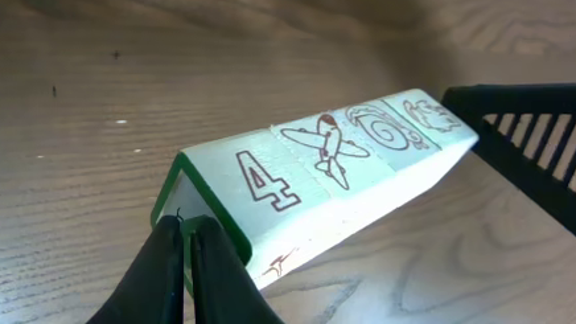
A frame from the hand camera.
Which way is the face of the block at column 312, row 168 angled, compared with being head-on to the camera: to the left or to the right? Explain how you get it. Normal (right, down, forward): (0.45, -0.65, -0.61)
Result: to the right
